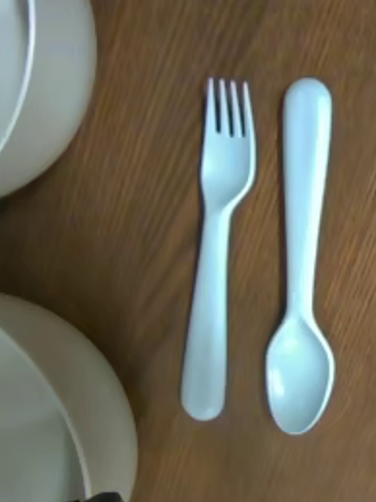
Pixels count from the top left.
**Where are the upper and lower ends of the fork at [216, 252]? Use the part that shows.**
[236, 82] and [197, 419]

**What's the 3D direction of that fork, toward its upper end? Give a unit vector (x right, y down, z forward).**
[0.11, -0.98, -0.14]

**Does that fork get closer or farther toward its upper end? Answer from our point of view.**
closer

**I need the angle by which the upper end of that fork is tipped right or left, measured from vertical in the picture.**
right by 7 degrees

